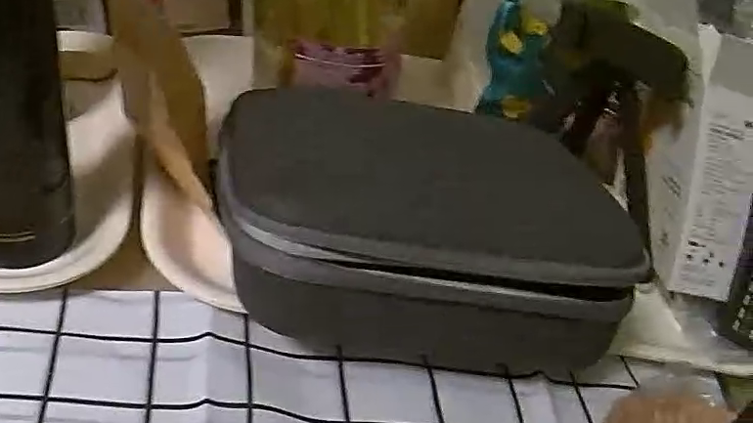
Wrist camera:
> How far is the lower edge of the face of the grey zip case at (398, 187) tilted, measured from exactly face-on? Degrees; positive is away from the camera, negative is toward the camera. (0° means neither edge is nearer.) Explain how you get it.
Normal (right, down, forward): (0.16, -0.82, -0.55)
Result: -58
